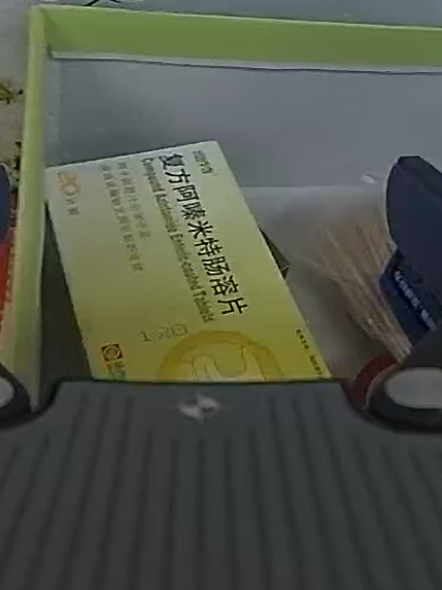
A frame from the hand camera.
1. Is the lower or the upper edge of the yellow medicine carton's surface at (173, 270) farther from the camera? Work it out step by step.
Normal (right, down, forward): x=0.07, y=-0.55, z=-0.83
Result: upper
